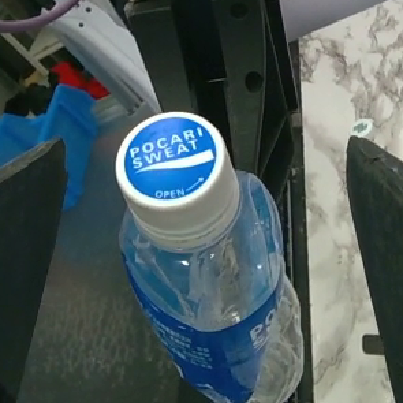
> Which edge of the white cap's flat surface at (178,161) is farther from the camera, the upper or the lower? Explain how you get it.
Normal (right, down, forward): (-0.13, -0.35, -0.93)
Result: Upper
